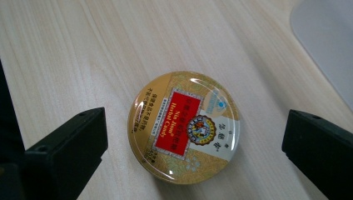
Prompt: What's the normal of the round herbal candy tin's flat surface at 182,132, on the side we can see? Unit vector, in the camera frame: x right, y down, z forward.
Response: x=-0.03, y=-0.24, z=-0.97

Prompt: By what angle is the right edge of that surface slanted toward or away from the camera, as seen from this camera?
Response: 0°

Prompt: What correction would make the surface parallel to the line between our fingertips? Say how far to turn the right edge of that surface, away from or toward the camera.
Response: Turn it 2° away from the camera

